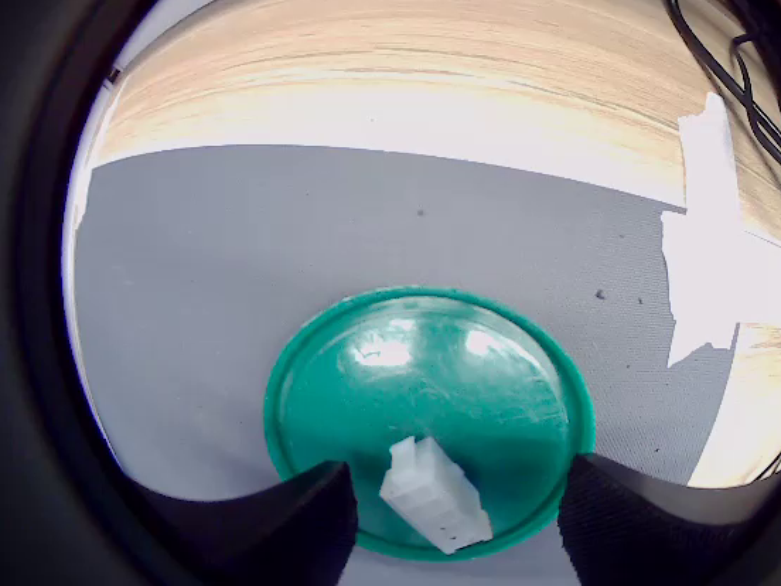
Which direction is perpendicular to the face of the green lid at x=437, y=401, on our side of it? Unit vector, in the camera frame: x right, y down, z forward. x=-0.17, y=0.02, z=-0.99
